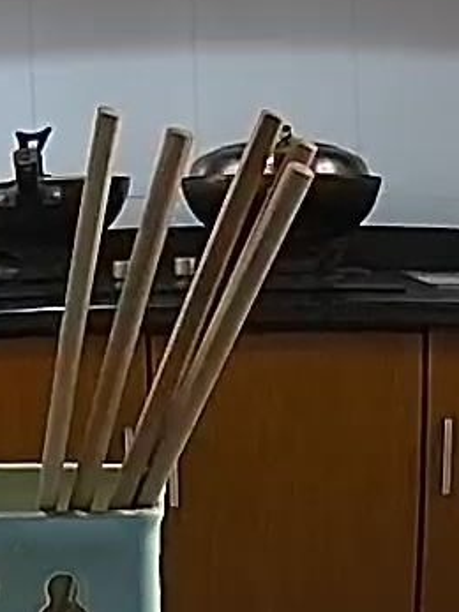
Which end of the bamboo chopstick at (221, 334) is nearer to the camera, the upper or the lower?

The upper end.

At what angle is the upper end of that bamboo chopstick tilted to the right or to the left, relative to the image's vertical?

25 degrees to the right.

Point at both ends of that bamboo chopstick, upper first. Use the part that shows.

(303, 161) and (140, 508)

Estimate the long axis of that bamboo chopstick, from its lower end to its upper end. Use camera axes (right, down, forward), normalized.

(0.39, -0.85, -0.36)

